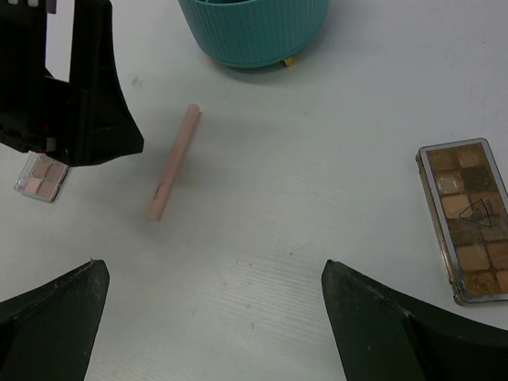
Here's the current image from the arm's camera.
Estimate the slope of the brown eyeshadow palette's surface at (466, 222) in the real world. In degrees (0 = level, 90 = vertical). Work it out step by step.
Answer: Normal (right, down, forward): x=-0.14, y=-0.40, z=-0.91
Up: x=-0.15, y=-0.41, z=-0.90
Result: 1°
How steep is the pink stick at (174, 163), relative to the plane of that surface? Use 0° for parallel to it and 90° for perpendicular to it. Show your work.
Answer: Ends: upper (196, 104); lower (152, 220)
Axis, lower to upper (right, down, forward): x=0.27, y=-0.89, z=0.37
Other normal: x=-0.14, y=-0.40, z=-0.91
Result: 1°
